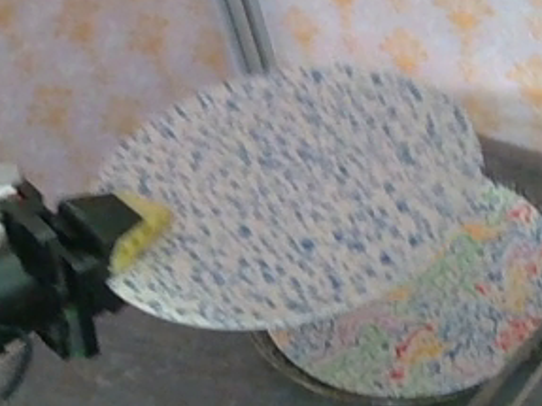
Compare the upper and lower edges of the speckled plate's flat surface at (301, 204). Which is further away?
the upper edge

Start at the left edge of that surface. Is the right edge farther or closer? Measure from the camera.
closer

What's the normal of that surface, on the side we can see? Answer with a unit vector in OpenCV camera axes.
x=-0.17, y=-0.76, z=-0.63

